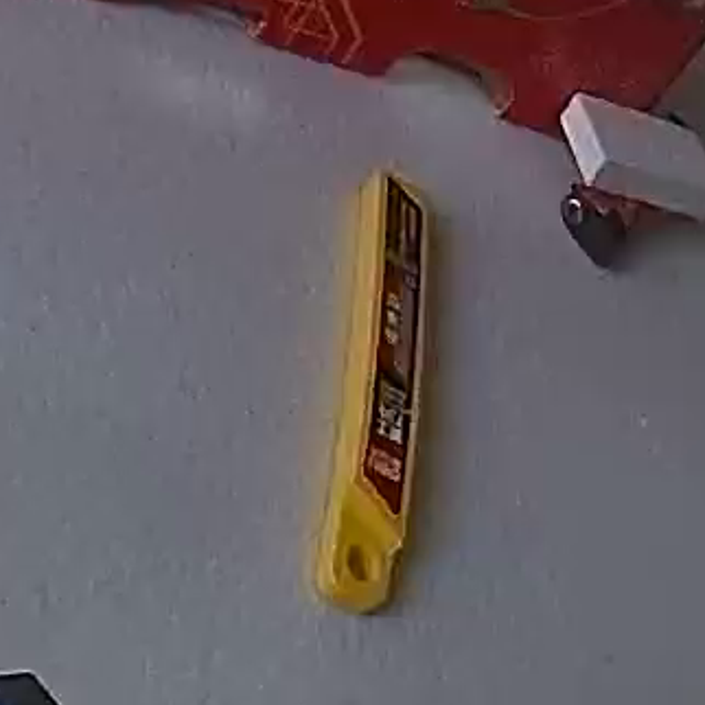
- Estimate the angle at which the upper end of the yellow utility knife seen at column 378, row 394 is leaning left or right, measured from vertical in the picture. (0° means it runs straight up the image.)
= Right by 5 degrees.
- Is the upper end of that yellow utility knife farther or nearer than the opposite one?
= Farther.
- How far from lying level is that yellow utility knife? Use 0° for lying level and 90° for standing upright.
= 2 degrees.
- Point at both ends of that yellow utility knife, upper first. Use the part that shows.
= column 387, row 173 and column 352, row 614
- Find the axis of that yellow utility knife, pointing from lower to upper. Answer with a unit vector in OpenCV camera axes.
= (0.07, -0.79, 0.61)
